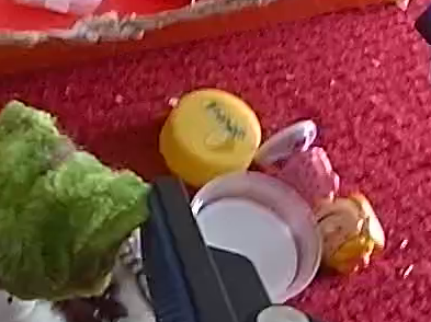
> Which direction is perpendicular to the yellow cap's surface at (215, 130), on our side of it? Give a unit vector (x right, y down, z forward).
(0.31, -0.53, -0.79)
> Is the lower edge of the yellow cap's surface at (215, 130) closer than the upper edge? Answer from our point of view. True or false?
True.
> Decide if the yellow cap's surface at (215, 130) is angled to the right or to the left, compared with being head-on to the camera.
Right.
